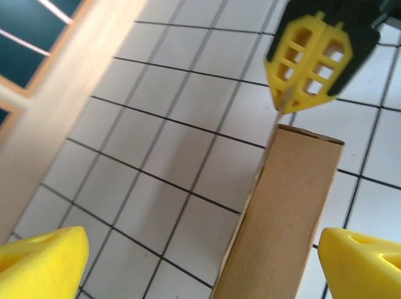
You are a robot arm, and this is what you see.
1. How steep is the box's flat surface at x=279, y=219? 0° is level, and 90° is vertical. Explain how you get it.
Normal (right, down, forward): (-0.29, -0.33, -0.90)
Up: (-0.32, -0.35, -0.88)
Result: 2 degrees
